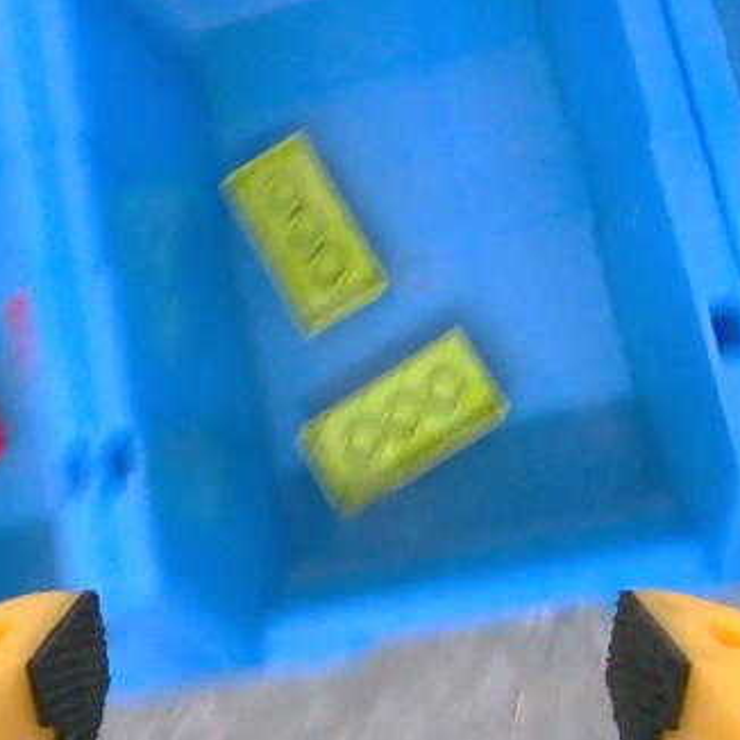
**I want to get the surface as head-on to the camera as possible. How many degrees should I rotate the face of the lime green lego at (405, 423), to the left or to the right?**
Turn it to the right by 9°.

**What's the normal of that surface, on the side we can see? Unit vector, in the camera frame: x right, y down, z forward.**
x=-0.19, y=-0.14, z=-0.97

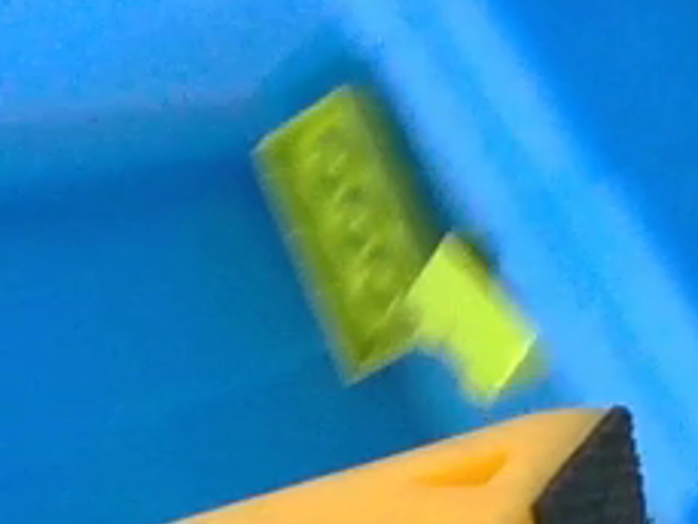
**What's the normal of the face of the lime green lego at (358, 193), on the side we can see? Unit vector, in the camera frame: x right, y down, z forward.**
x=-0.65, y=0.13, z=-0.75

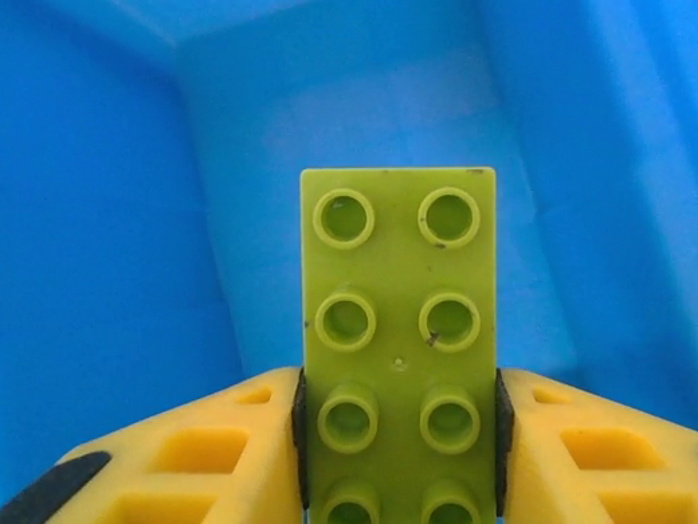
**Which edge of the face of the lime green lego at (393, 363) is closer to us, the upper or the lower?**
The upper edge.

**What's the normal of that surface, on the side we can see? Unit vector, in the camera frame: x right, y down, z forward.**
x=-0.13, y=0.11, z=-0.98

